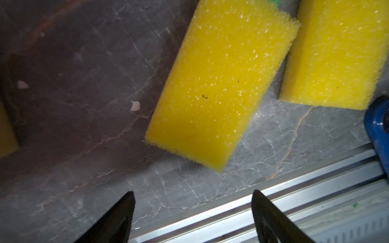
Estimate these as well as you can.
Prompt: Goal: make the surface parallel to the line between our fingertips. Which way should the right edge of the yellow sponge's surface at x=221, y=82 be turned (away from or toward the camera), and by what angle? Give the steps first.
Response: Normal (right, down, forward): [0.11, 0.19, -0.98]
Line between the fingertips: [1.00, 0.00, 0.02]
Result: Turn it 5° toward the camera.

